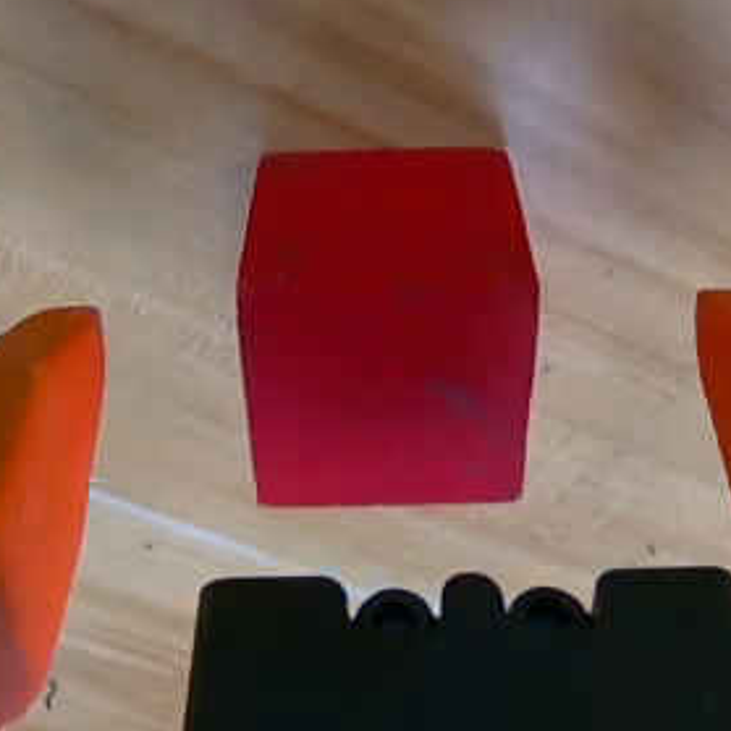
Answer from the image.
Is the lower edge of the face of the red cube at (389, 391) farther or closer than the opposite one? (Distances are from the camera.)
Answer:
Farther.
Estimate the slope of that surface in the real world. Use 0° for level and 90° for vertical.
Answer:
0°.
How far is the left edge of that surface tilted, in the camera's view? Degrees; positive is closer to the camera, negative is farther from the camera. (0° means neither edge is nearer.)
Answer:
2
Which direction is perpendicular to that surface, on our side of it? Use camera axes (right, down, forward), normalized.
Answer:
(0.01, 0.62, -0.78)
